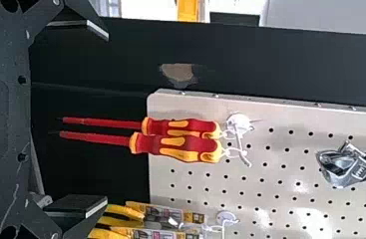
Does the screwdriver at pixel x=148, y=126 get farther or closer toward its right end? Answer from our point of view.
closer
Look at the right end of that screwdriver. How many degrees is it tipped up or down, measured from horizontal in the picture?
4° down
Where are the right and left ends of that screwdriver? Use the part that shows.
x=221, y=130 and x=61, y=120
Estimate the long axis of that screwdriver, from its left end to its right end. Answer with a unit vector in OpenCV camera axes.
[0.95, 0.05, -0.32]
